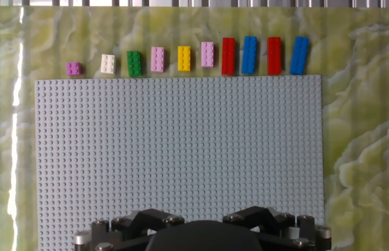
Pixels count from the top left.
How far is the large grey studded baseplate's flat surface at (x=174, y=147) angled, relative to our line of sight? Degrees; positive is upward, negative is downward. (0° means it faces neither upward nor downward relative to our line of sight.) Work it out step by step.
Normal (right, down, forward): [-0.02, 0.00, -1.00]
Result: -4
